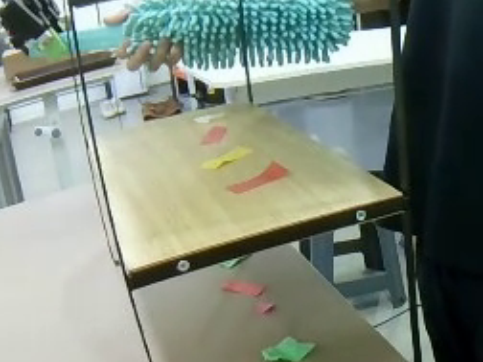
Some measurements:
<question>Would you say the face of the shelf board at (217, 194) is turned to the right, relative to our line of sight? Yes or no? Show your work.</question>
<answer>Normal (right, down, forward): [-0.16, -0.93, -0.32]
Result: no</answer>
